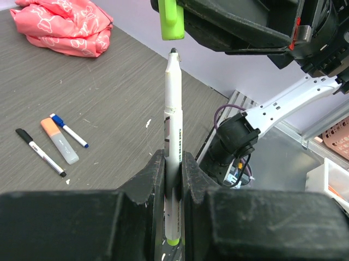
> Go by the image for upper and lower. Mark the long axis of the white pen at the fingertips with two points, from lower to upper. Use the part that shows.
(172, 245) and (173, 48)
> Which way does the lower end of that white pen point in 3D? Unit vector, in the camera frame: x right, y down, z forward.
[-0.01, 0.96, 0.29]
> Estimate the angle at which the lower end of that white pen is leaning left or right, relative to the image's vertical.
0 degrees
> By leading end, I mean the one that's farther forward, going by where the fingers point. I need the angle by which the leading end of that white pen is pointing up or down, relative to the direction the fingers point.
56 degrees up
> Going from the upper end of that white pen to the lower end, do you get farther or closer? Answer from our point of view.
farther
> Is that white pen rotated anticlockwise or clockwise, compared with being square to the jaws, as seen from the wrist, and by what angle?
0 degrees
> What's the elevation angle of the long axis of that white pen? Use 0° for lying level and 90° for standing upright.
49 degrees
